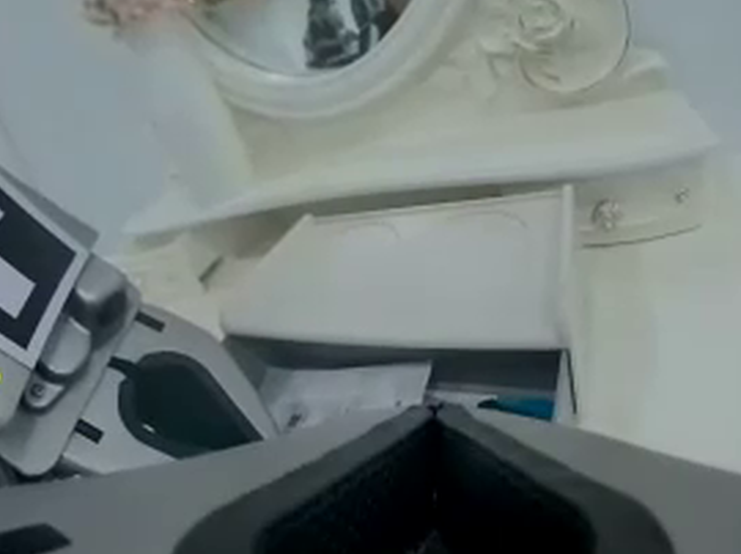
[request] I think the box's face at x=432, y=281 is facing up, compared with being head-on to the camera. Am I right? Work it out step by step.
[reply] Normal (right, down, forward): (-0.36, -0.76, -0.54)
Result: yep
